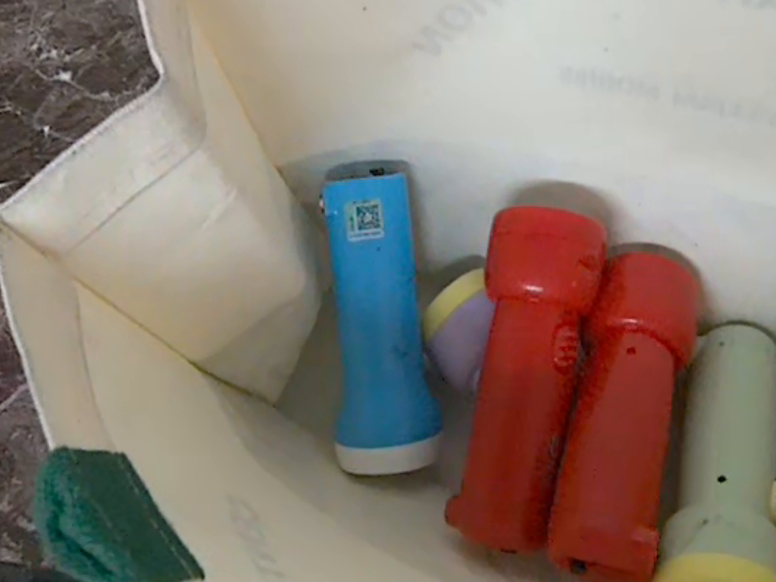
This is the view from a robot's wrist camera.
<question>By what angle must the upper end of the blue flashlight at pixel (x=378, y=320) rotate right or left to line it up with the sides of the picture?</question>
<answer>Turn it right by 4 degrees</answer>
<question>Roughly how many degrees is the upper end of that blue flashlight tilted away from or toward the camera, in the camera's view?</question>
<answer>Toward by 6 degrees</answer>
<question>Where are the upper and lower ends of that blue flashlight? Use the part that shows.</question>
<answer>(x=368, y=164) and (x=388, y=475)</answer>
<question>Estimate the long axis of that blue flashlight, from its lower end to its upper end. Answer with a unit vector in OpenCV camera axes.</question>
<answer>(-0.07, -0.99, -0.08)</answer>
